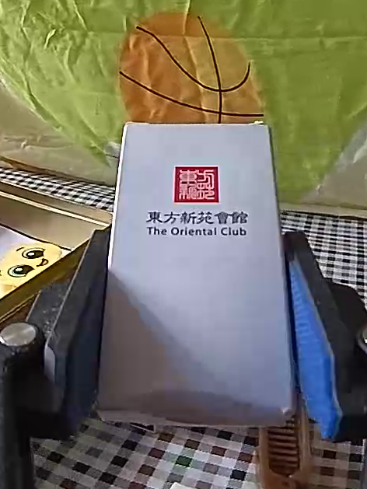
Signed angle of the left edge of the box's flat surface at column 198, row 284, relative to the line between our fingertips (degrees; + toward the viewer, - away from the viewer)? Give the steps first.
Normal (right, down, forward): x=-0.03, y=-0.40, z=-0.92
Line between the fingertips: x=1.00, y=0.01, z=-0.02
Result: -1

